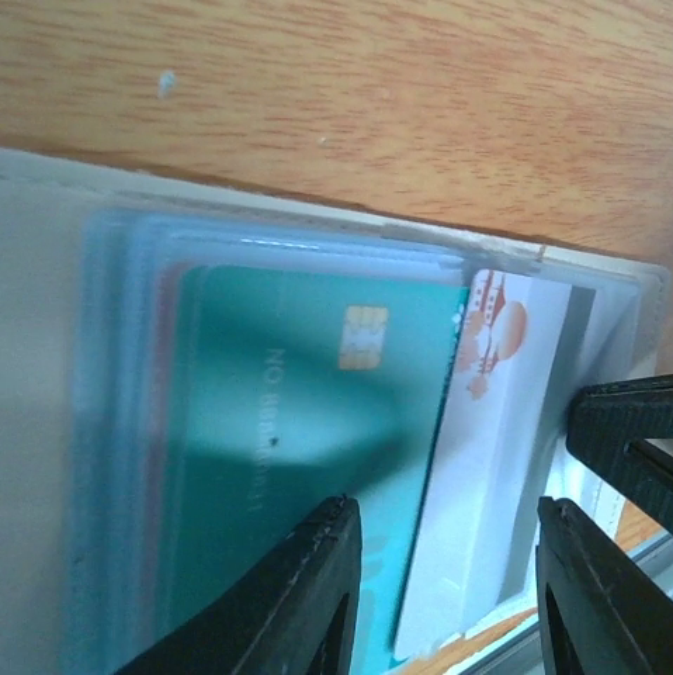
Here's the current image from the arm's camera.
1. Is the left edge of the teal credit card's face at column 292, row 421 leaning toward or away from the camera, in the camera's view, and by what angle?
26° toward
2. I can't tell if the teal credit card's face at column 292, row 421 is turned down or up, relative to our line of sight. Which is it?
down
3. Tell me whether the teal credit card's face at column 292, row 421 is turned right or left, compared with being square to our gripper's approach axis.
right
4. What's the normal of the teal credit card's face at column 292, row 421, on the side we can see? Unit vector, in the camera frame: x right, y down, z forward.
[0.46, 0.29, -0.84]
